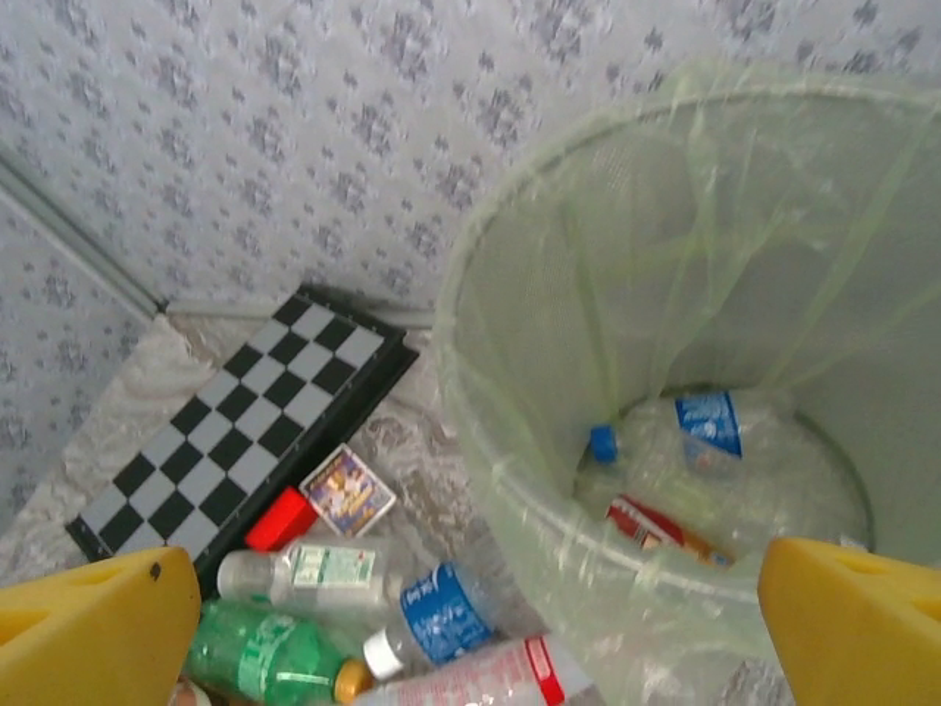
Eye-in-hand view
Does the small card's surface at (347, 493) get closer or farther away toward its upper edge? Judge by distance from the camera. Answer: Farther away.
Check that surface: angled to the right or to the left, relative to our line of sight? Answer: Left.
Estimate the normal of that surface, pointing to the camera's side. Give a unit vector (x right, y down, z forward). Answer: (-0.26, -0.57, -0.77)
